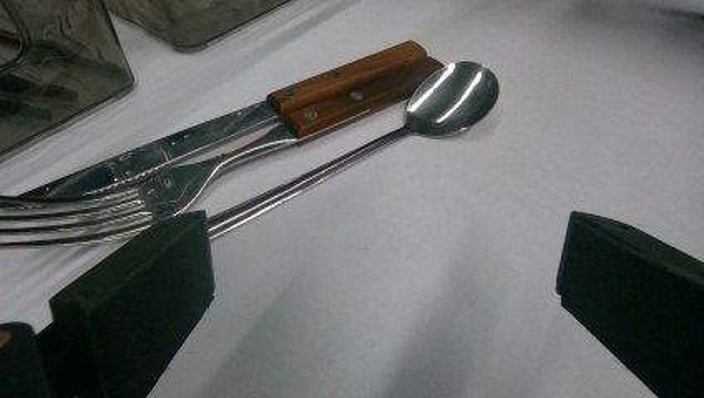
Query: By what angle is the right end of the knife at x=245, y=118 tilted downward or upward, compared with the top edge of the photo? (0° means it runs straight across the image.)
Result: 22 deg upward.
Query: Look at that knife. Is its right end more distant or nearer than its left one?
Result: More distant.
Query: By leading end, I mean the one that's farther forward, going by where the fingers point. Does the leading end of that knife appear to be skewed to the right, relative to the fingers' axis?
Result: Yes.
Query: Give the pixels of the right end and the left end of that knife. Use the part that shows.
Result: x=423, y=45 and x=29, y=208
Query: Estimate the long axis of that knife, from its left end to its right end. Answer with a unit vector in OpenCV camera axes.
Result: (0.81, -0.46, 0.37)
